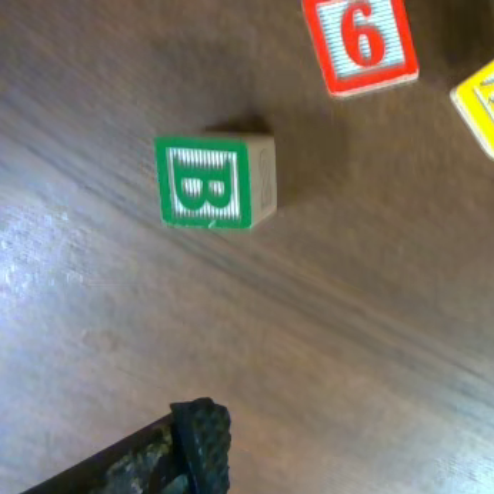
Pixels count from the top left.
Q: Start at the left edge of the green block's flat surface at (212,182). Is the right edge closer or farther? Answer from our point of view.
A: Closer.
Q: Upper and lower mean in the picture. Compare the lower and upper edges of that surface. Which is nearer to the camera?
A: The upper edge.
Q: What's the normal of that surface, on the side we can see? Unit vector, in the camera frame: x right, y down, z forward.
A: (-0.32, 0.29, -0.90)
